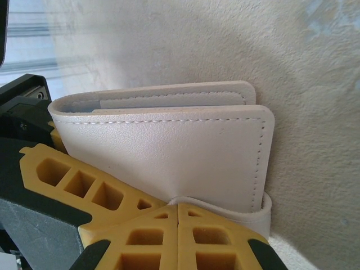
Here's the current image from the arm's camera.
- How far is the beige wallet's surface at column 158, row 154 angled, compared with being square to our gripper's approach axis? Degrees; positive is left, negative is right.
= 13
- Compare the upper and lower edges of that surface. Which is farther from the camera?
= lower
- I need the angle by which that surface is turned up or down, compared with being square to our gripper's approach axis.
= down by 4°
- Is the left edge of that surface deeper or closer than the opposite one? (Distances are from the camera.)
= deeper
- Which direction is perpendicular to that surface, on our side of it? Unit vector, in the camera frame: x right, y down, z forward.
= x=-0.23, y=0.50, z=-0.83
